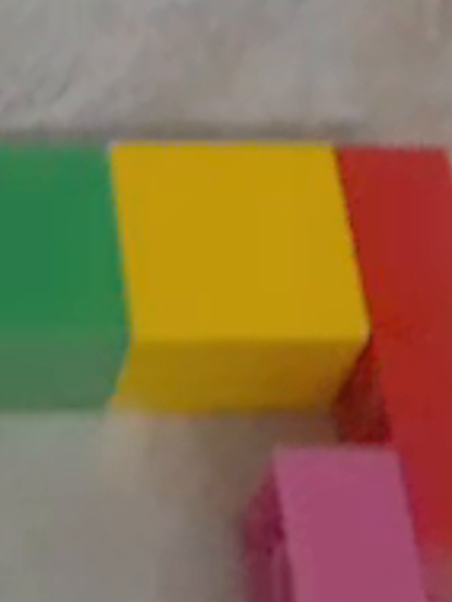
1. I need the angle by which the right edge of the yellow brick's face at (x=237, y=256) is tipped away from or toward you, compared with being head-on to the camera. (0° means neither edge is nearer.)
Away from me by 12°.
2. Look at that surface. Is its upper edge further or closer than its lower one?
Further.
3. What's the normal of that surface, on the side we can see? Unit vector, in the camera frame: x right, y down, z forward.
[0.19, -0.39, -0.90]
